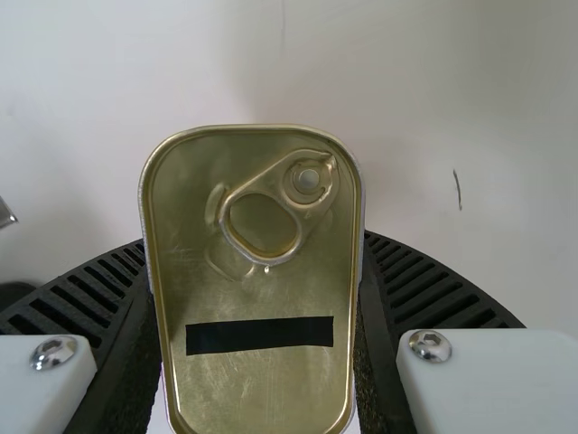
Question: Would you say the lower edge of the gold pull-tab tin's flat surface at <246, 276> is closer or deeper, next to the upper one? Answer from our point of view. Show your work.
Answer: Normal (right, down, forward): [0.09, 0.18, -0.98]
Result: Deeper.

